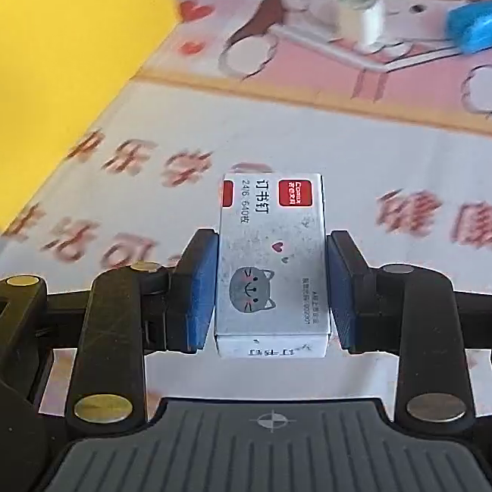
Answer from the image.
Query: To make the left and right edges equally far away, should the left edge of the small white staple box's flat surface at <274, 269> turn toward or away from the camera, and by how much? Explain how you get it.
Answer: Normal (right, down, forward): (-0.05, -0.52, -0.85)
Result: 0°
